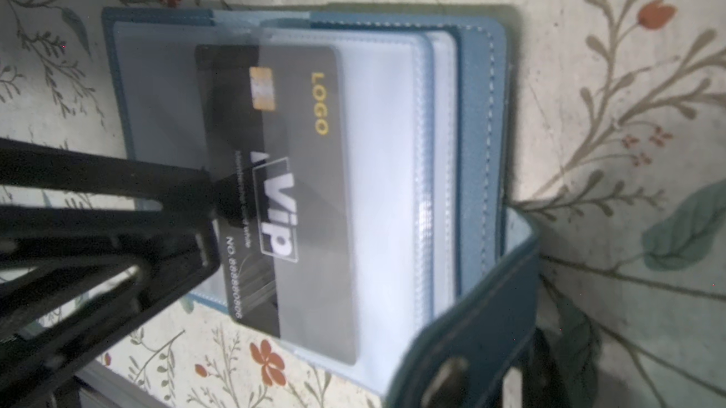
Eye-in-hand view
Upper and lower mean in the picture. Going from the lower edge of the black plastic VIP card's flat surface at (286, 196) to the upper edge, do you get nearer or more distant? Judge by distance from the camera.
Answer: nearer
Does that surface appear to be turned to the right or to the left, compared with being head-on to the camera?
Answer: to the left
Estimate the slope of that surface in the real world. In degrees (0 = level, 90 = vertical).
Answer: 1 degree
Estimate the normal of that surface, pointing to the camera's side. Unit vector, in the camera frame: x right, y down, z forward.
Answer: x=-0.67, y=0.29, z=-0.68
